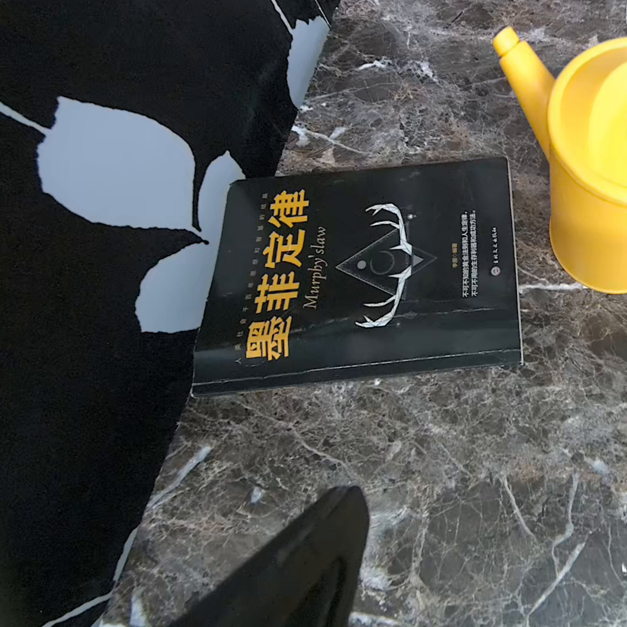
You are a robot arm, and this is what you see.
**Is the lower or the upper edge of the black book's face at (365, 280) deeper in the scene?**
The upper edge.

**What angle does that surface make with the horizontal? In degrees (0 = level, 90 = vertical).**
1°.

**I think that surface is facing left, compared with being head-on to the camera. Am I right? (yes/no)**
Yes.

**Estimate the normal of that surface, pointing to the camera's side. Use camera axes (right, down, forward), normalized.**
x=-0.49, y=-0.30, z=-0.82

